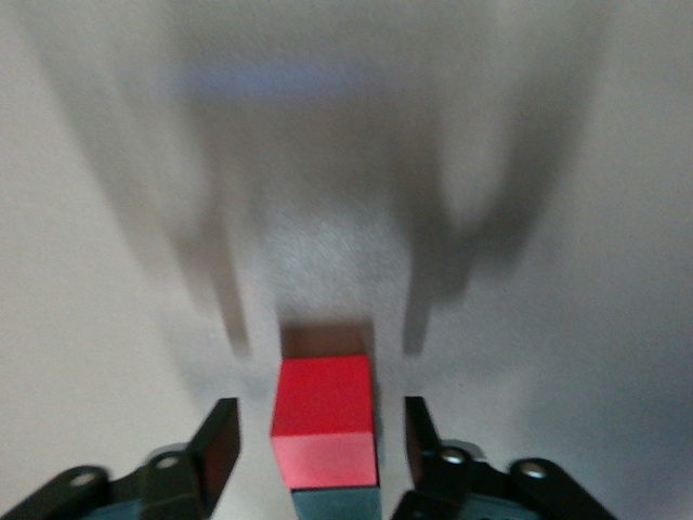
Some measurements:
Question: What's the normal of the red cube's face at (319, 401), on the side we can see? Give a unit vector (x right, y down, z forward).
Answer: x=-0.04, y=-0.88, z=-0.48

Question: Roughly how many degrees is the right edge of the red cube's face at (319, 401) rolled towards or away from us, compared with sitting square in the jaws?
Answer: towards by 2 degrees

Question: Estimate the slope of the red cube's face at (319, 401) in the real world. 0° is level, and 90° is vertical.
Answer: 85 degrees

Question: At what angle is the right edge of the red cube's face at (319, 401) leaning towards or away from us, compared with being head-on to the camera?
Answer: towards by 6 degrees

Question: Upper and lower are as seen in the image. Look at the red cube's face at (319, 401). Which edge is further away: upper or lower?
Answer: upper

